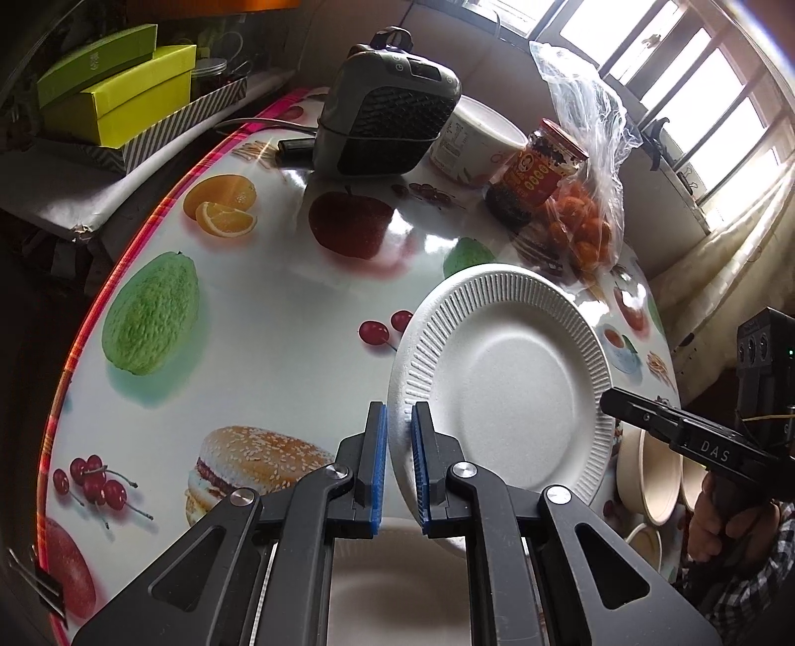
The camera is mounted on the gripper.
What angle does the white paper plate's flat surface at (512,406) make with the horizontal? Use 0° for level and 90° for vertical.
8°

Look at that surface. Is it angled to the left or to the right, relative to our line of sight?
Right

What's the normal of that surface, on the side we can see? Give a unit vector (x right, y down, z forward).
x=0.31, y=-0.33, z=-0.89

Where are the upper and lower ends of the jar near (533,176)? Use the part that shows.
(568,133) and (497,219)

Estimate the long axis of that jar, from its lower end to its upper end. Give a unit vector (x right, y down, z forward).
x=0.36, y=-0.47, z=-0.81

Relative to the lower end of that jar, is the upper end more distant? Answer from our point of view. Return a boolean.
False

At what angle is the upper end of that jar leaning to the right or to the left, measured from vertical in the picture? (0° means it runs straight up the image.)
40° right

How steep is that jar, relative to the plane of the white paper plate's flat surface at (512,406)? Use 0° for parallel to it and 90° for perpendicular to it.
80°

